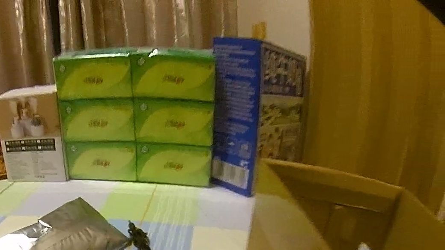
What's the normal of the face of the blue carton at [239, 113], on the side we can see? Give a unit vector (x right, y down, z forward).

x=-0.48, y=0.10, z=-0.87

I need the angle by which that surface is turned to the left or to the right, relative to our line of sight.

left by 26°

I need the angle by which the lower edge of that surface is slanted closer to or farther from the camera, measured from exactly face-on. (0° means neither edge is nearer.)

farther by 4°

